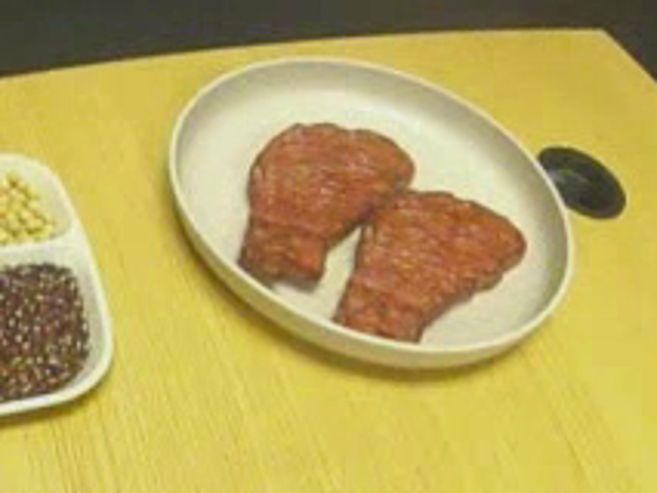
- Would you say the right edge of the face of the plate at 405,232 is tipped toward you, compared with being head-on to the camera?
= Nope.
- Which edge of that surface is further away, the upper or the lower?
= The upper edge.
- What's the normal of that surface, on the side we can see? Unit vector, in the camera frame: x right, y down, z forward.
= [0.22, -0.68, -0.70]
